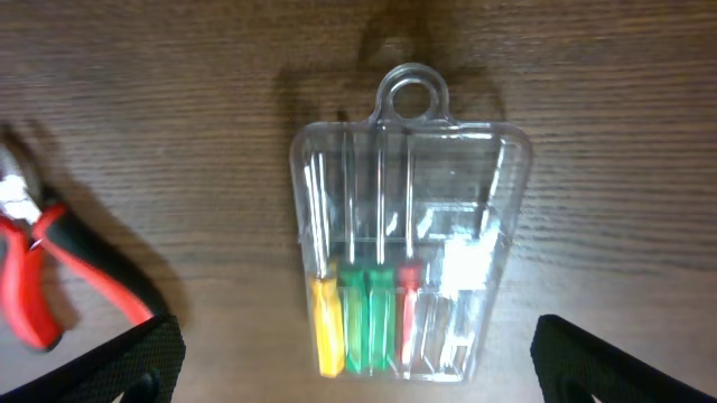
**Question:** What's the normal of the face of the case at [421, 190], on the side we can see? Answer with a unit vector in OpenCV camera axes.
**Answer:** [-0.02, 0.48, -0.88]

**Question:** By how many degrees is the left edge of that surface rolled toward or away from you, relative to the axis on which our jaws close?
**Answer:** away by 1 degree

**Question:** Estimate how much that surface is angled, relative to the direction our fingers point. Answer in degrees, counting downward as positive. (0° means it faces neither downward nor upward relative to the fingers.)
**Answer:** 4

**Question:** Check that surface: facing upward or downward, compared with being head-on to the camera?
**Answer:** down

